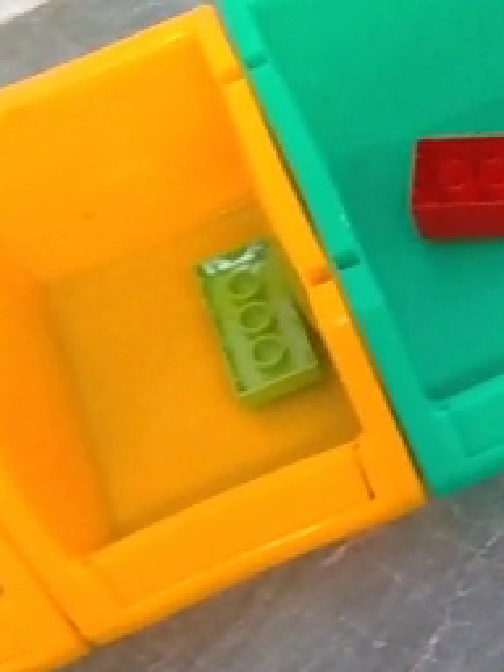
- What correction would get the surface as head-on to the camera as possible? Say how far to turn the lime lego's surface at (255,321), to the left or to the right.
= Turn it 27 degrees to the right
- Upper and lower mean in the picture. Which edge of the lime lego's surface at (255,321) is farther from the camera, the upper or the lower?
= The upper edge
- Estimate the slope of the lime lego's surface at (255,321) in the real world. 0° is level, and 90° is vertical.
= 5 degrees
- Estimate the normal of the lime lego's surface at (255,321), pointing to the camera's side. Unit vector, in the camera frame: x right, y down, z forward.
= x=-0.40, y=-0.48, z=-0.78
